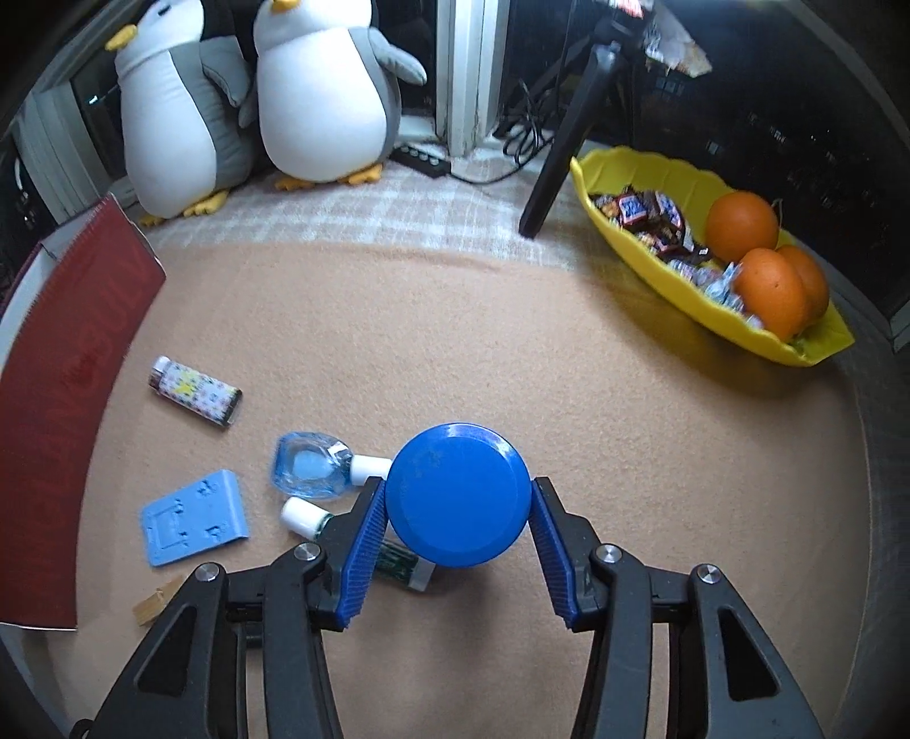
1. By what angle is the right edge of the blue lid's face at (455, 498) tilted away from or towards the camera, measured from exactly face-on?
2 deg towards
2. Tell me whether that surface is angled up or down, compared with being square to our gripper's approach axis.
up
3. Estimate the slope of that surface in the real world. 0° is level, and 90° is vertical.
11 deg
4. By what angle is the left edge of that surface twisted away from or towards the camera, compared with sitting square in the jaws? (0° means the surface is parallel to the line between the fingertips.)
2 deg away
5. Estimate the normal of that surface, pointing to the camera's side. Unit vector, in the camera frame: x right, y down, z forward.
[-0.03, -0.32, -0.95]
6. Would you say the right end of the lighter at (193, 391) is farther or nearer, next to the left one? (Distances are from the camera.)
nearer
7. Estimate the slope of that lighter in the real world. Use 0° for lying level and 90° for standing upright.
0 deg
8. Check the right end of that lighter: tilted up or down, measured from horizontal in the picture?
down
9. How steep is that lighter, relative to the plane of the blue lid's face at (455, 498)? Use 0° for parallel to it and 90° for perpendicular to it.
0 deg
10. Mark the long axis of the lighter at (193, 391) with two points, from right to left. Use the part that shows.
(237, 412) and (151, 368)
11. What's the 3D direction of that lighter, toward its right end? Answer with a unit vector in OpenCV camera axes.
[0.95, 0.28, -0.12]
